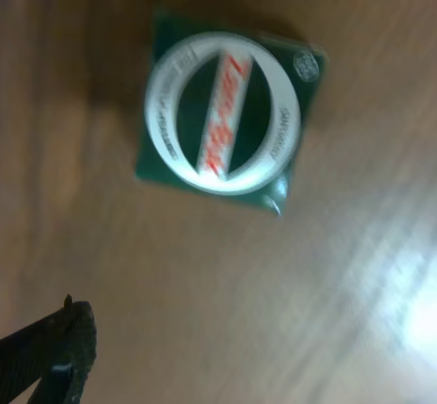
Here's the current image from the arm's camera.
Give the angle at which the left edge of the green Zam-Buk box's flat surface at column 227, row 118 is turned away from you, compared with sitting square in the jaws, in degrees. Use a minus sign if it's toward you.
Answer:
0
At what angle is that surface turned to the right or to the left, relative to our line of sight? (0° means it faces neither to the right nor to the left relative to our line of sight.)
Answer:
Left by 7°.
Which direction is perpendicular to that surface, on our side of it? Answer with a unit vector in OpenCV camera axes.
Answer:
x=-0.15, y=0.25, z=-0.96
